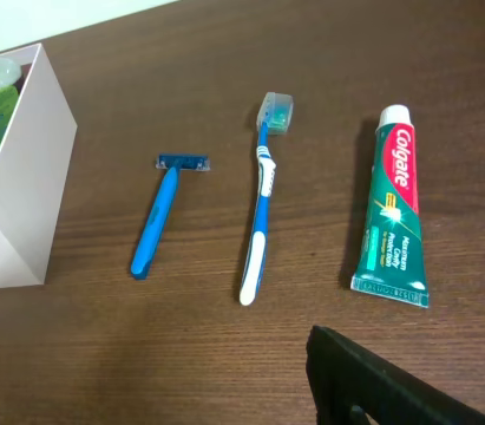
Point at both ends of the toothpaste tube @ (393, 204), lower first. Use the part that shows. (390, 302) and (395, 105)
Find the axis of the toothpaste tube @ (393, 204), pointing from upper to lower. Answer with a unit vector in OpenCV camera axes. (-0.19, 0.82, -0.54)
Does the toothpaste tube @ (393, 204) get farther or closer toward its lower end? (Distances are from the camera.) closer
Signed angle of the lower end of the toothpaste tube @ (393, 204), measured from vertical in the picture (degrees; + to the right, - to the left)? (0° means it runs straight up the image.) -1
